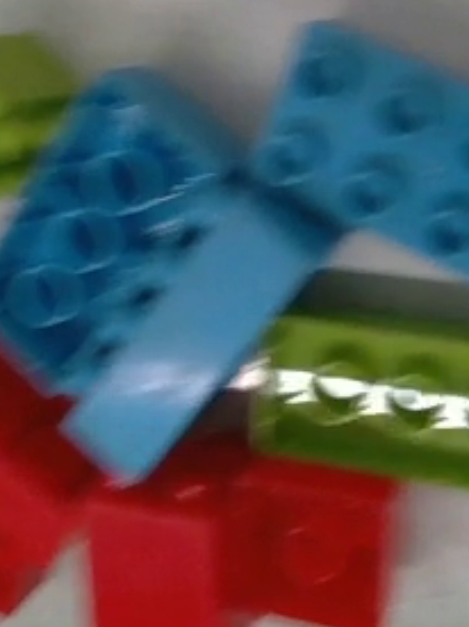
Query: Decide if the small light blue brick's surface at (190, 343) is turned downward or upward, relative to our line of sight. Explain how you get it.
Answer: Normal (right, down, forward): [-0.37, 0.31, -0.88]
Result: Downward.
